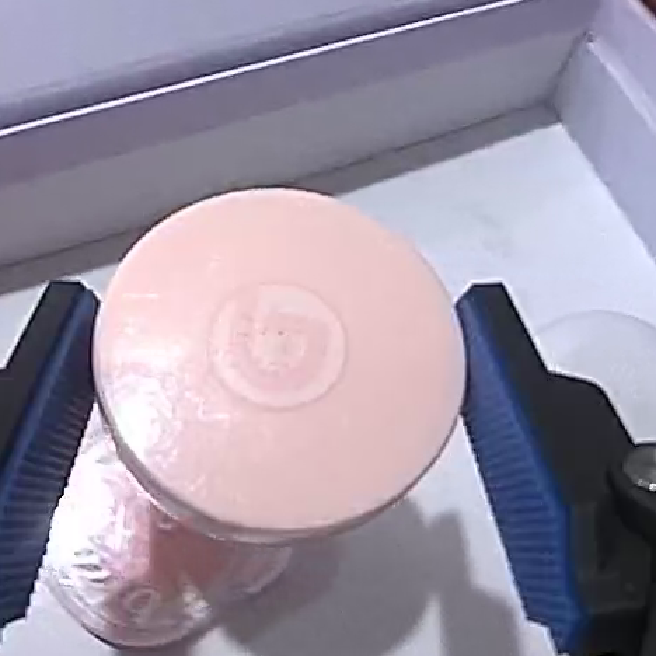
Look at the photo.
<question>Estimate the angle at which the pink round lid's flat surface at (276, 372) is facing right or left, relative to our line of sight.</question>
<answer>6 degrees right</answer>
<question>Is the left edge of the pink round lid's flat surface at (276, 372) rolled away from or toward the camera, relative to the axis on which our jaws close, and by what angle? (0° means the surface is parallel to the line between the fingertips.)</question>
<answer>5 degrees toward</answer>
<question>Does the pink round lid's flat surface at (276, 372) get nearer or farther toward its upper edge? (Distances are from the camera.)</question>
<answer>farther</answer>
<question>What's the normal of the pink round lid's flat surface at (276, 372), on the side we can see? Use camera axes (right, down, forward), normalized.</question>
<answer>x=0.15, y=-0.34, z=-0.93</answer>
